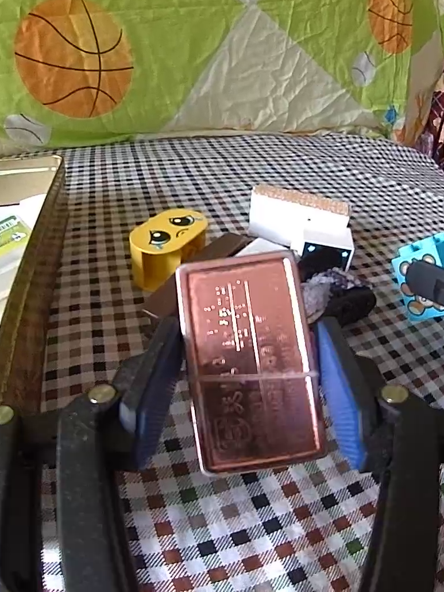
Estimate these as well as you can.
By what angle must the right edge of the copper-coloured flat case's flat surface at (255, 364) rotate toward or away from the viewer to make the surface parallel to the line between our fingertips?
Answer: 0°.
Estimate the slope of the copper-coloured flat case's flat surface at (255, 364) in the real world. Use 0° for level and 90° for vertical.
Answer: 37°.
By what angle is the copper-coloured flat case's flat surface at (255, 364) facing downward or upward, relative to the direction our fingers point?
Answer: 38° up.
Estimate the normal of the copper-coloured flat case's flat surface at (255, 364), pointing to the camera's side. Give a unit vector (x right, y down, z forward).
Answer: x=-0.06, y=-0.23, z=-0.97
